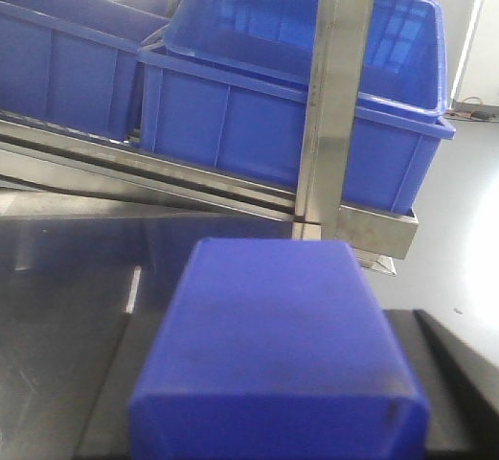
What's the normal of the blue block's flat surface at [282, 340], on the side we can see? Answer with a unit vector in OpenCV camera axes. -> x=-0.04, y=-0.91, z=-0.41
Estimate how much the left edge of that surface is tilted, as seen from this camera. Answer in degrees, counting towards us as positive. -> -1
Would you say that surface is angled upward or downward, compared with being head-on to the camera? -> Up
